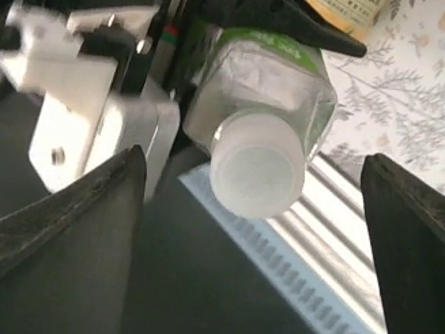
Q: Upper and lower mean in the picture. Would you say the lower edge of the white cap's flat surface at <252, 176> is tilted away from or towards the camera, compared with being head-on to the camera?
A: away from the camera
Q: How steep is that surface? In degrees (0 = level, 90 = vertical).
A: 42 degrees
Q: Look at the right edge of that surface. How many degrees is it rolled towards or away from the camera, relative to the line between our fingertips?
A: 2 degrees away from the camera
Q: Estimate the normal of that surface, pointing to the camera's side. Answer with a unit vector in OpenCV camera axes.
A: x=-0.03, y=0.40, z=-0.92
